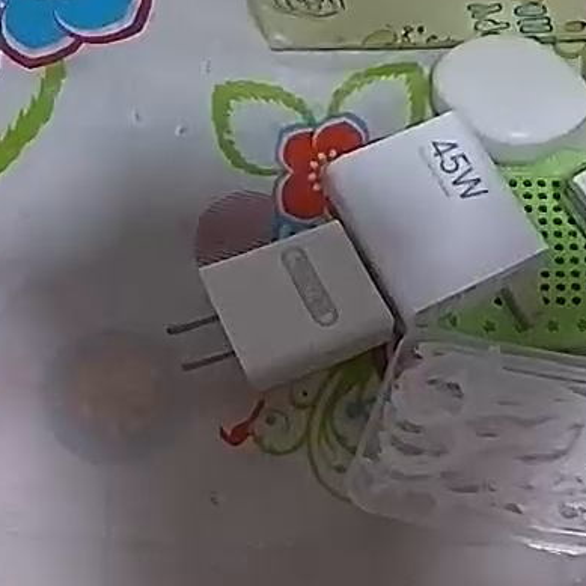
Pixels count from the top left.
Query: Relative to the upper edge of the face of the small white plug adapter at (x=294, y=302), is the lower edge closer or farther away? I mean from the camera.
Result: Closer.
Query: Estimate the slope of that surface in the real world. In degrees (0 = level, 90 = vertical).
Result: 1 degree.
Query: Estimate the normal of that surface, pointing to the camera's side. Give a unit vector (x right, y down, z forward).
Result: x=-0.04, y=-0.30, z=-0.95
